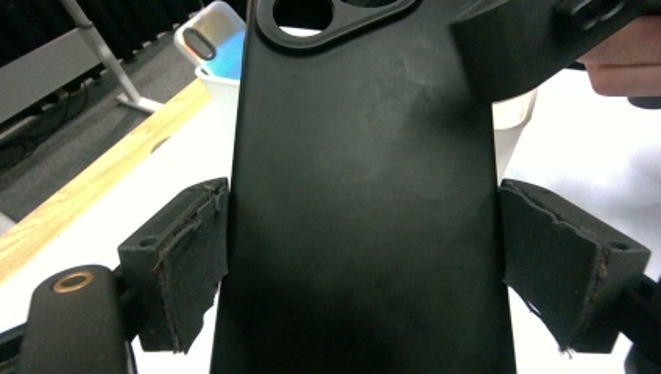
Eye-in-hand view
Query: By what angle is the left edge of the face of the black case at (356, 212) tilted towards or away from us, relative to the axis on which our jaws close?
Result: 1° towards us.
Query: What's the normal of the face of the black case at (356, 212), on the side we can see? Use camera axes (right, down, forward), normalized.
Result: [0.02, -0.15, -0.99]
